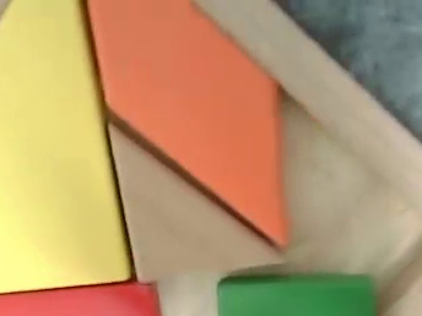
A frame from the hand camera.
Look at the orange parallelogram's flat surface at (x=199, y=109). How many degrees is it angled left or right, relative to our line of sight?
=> 2° left
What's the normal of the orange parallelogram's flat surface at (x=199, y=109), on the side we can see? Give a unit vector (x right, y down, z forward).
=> (-0.02, 0.18, -0.98)
